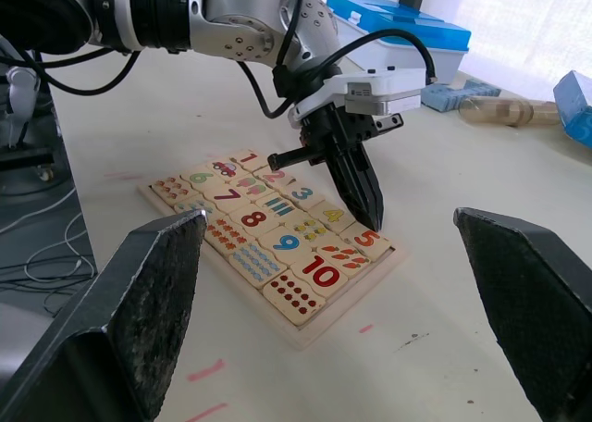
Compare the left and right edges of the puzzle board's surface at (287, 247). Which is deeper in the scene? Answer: the right edge
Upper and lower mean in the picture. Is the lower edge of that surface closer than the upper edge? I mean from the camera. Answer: yes
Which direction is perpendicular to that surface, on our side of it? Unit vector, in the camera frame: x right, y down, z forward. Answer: [0.12, -0.77, -0.63]
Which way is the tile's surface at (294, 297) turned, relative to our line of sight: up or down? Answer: up
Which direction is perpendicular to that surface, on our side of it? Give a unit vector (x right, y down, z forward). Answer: [0.09, -0.74, -0.67]
